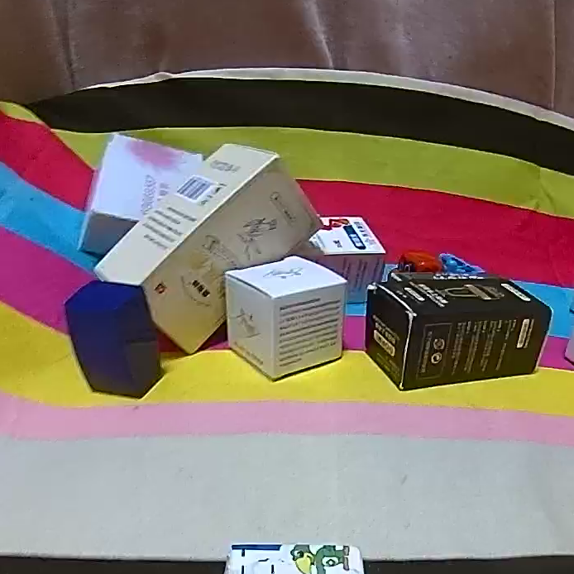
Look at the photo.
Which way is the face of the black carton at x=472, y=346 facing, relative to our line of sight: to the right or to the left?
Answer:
to the right
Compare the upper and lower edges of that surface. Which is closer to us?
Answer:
the upper edge
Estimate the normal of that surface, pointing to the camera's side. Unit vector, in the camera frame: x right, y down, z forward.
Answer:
x=0.31, y=0.34, z=-0.89
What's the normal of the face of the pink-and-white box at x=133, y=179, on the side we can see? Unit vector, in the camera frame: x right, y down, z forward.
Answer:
x=0.46, y=-0.61, z=-0.64
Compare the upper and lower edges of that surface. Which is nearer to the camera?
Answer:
the lower edge
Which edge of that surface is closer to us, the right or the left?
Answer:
the left edge
